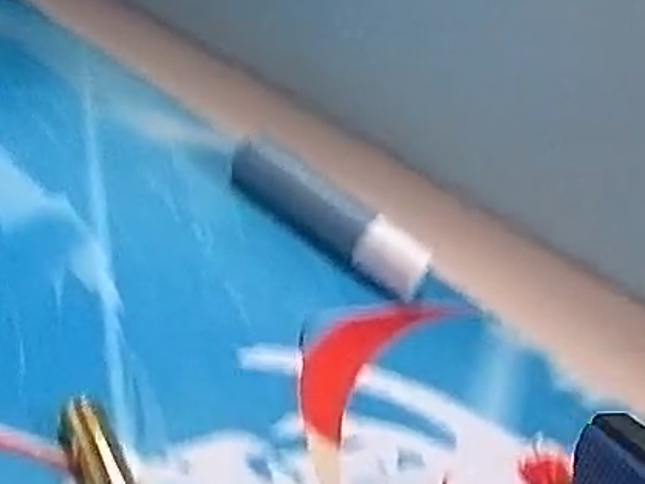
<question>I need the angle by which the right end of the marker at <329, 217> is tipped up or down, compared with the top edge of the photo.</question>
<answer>Down by 35 degrees</answer>
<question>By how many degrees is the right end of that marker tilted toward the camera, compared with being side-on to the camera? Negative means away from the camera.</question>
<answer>14</answer>
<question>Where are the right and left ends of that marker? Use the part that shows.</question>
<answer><424, 282> and <235, 151></answer>
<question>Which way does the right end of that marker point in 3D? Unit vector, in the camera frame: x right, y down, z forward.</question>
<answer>x=0.80, y=0.56, z=-0.23</answer>
